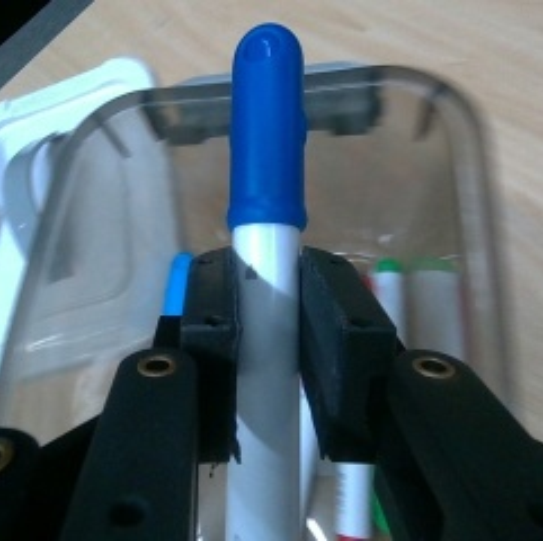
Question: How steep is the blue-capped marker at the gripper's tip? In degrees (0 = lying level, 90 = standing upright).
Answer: 15 degrees

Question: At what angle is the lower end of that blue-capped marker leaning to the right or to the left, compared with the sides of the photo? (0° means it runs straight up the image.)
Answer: right by 3 degrees

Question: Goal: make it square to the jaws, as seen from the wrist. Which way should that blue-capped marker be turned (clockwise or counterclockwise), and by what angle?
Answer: turn it CW by 2 degrees

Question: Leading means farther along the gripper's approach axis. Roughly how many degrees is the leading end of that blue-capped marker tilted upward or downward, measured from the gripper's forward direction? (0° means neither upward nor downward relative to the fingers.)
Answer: up by 64 degrees

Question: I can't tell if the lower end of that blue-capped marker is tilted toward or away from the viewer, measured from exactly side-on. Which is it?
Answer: toward

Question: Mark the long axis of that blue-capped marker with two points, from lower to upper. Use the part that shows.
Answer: (273, 230) and (263, 24)

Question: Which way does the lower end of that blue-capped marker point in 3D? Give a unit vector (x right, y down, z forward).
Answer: (0.04, 0.99, -0.13)

